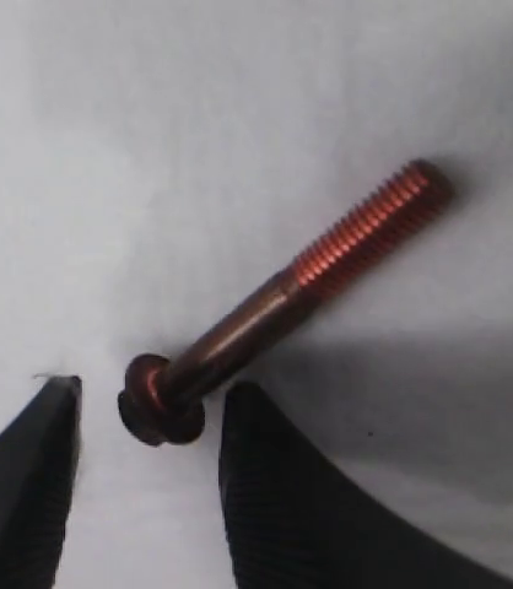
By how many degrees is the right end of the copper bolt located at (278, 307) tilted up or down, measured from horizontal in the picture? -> 39 degrees up
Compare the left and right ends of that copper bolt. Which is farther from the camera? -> Left
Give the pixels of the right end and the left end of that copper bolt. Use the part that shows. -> (443, 175) and (129, 429)
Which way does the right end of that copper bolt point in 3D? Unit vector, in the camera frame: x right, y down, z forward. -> [0.70, -0.60, -0.39]
